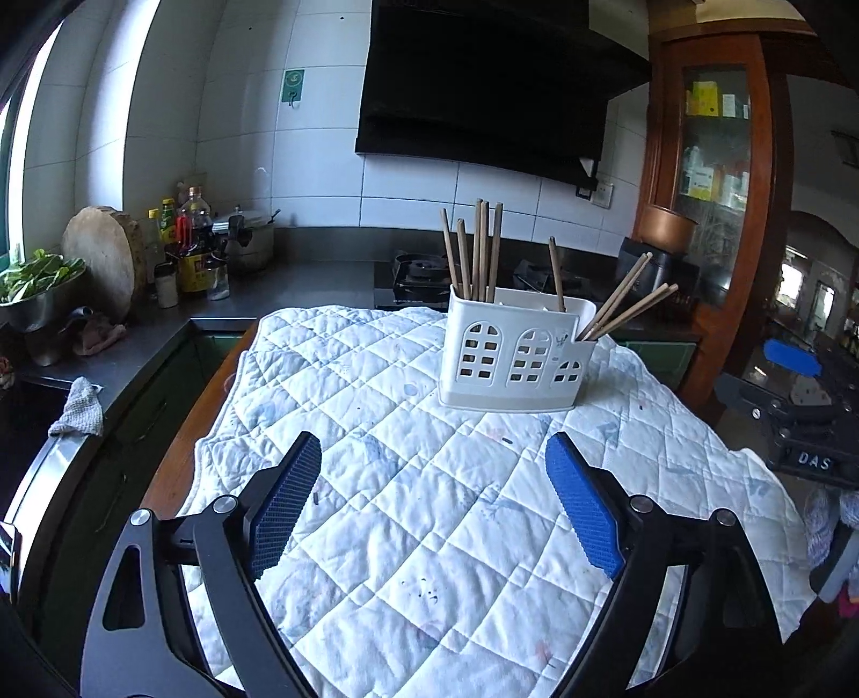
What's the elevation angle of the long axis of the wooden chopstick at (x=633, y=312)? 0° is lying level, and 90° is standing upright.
51°.
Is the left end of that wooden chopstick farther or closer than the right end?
Farther.
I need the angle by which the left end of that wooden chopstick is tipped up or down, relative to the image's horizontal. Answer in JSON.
{"direction": "down", "degrees": 33}
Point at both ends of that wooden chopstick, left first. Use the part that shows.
(x=589, y=340) and (x=676, y=283)
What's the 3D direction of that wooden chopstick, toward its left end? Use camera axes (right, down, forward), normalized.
x=-0.49, y=0.44, z=0.75
